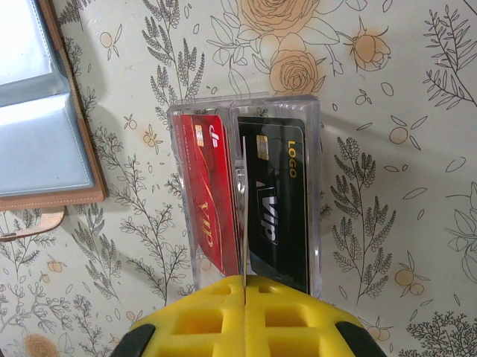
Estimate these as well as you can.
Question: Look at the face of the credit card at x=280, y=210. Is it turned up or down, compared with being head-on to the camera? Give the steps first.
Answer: Normal (right, down, forward): (-0.74, 0.27, -0.62)
Result: down

